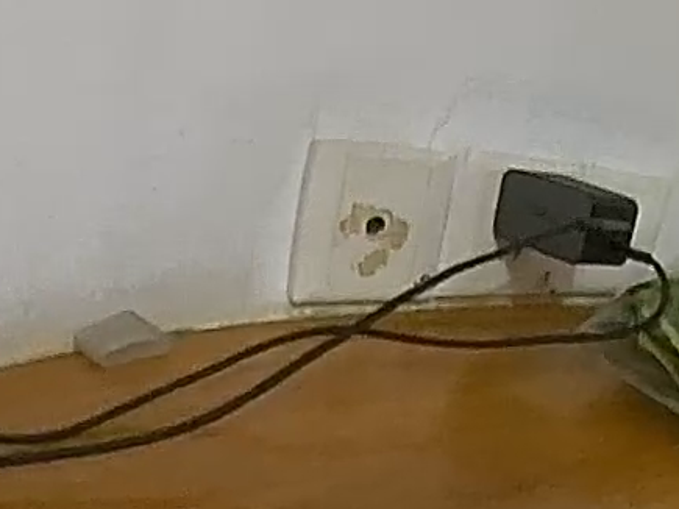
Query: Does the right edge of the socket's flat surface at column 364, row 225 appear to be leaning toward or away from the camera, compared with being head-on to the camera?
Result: Away
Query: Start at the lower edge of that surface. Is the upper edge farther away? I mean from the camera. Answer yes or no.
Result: No
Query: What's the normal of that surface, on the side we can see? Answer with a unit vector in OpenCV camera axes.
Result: (0.54, 0.19, -0.82)
